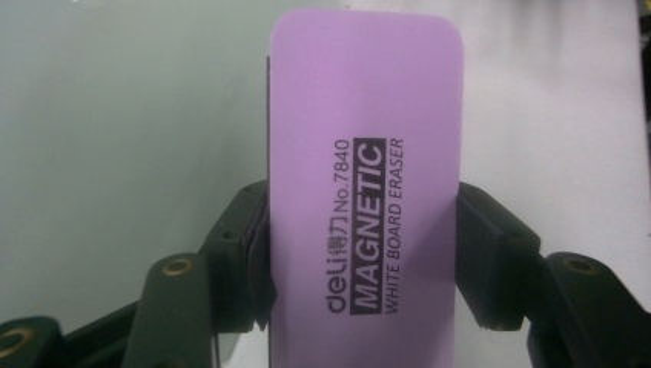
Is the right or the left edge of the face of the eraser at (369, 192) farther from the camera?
Right.
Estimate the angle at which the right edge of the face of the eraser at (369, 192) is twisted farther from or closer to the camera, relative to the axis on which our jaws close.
Farther by 4°.
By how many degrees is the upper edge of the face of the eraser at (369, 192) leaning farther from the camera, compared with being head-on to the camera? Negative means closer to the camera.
-3
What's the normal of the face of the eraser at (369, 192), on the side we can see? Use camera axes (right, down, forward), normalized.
(0.08, 0.03, -1.00)
